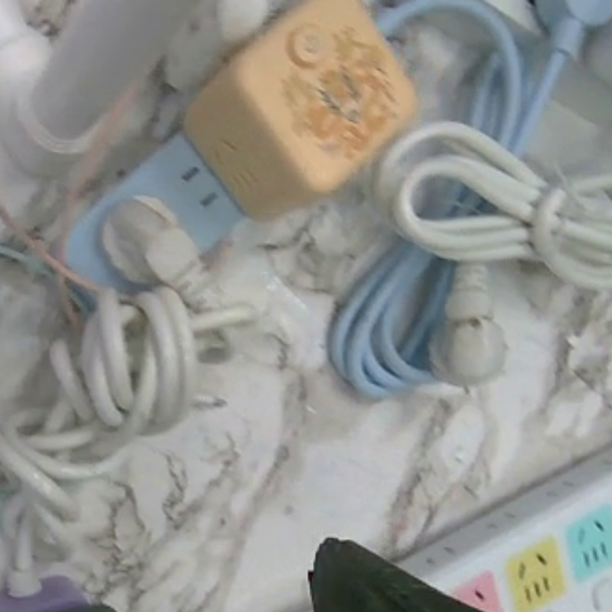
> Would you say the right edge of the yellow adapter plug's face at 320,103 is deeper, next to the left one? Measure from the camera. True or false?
true
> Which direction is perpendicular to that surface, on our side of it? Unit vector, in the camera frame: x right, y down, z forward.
x=0.47, y=-0.05, z=-0.88
